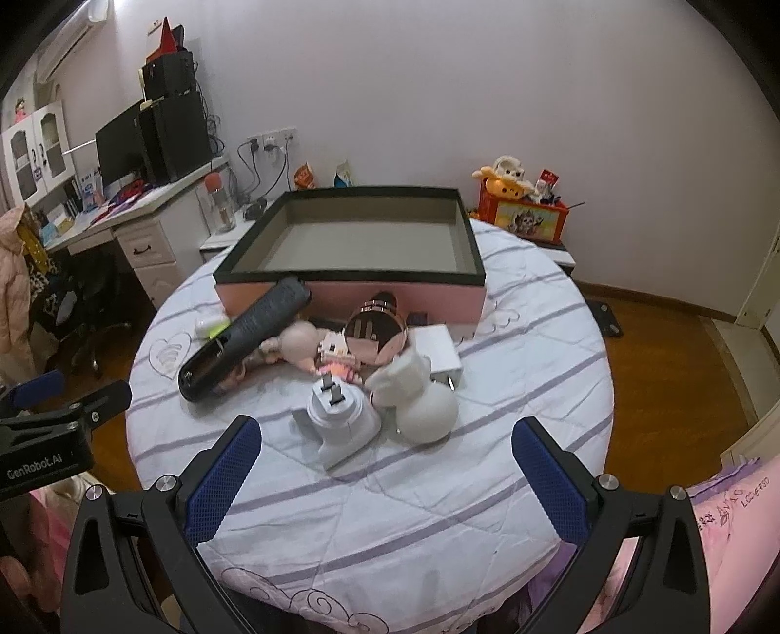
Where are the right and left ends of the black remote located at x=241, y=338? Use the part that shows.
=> x=306, y=284 and x=181, y=394
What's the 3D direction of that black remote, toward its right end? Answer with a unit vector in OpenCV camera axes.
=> [0.71, -0.62, 0.33]
